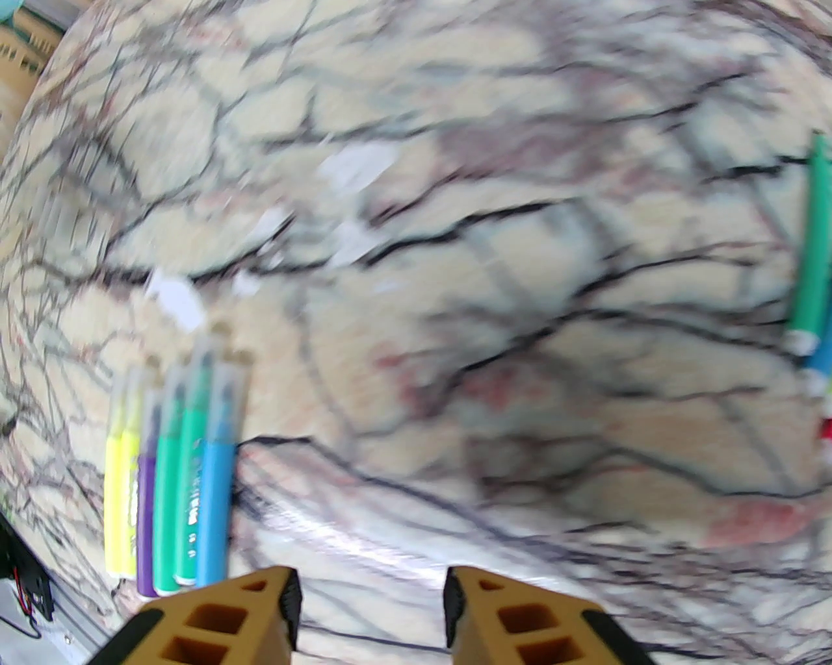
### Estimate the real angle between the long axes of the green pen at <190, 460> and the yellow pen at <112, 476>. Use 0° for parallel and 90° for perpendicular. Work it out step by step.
Ends: upper <207, 333>; lower <184, 585>
Axis, lower to upper (right, down, forward): [0.14, -0.98, 0.13]
Other ends: upper <120, 375>; lower <115, 576>
Other axis, lower to upper: [0.15, -0.98, 0.10]
Result: 2°.

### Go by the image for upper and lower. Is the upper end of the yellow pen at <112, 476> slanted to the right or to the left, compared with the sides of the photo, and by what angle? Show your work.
Ends: upper <120, 375>; lower <115, 576>
Result: 1° to the right.

